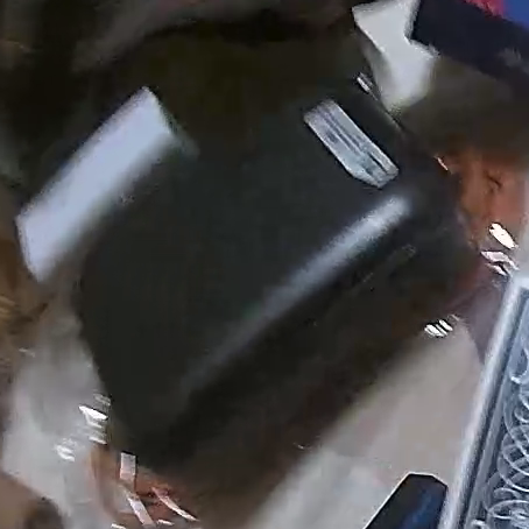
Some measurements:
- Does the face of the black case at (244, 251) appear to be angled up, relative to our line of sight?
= yes
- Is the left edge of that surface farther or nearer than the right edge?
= farther
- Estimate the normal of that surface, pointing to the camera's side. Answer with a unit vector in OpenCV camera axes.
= [-0.45, -0.49, -0.74]
